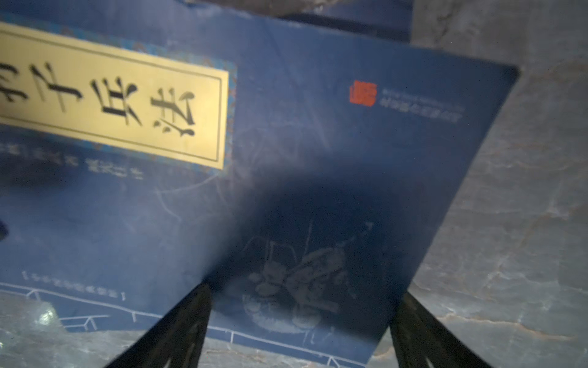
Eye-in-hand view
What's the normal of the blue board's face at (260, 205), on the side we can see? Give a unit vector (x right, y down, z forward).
[-0.10, 0.39, -0.92]
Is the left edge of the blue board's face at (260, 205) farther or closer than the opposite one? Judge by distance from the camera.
Farther.
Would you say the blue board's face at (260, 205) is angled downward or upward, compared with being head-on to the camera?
Down.
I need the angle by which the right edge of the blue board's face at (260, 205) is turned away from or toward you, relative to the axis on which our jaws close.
Toward by 6°.
